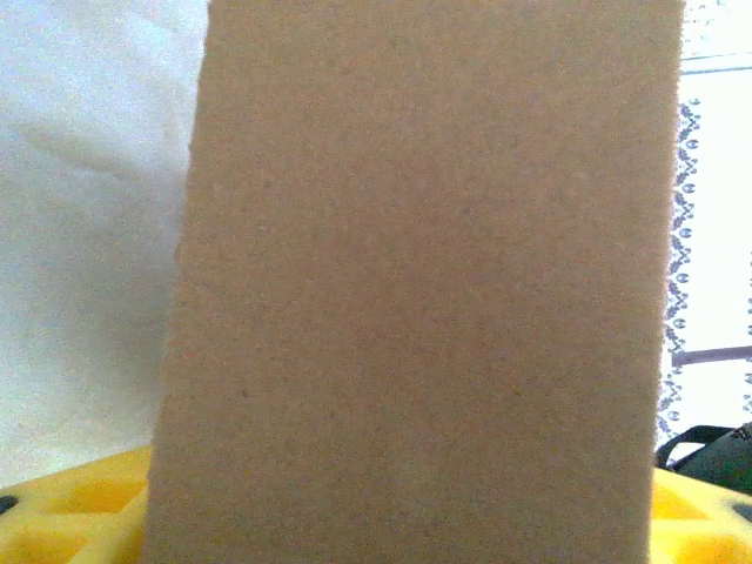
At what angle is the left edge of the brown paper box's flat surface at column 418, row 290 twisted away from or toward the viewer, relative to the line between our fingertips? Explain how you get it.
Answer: Normal (right, down, forward): x=-0.02, y=-0.02, z=-1.00
Line between the fingertips: x=1.00, y=0.01, z=0.01
Result: 2° away
